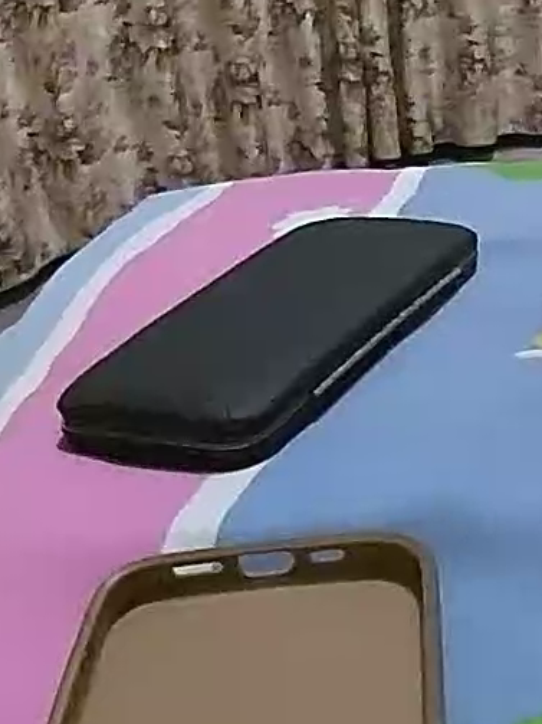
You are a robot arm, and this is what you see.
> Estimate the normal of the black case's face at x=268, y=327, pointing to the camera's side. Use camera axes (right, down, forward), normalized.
[-0.18, -0.88, -0.44]
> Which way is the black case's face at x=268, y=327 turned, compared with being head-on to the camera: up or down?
up
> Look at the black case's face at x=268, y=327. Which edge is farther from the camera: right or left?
left
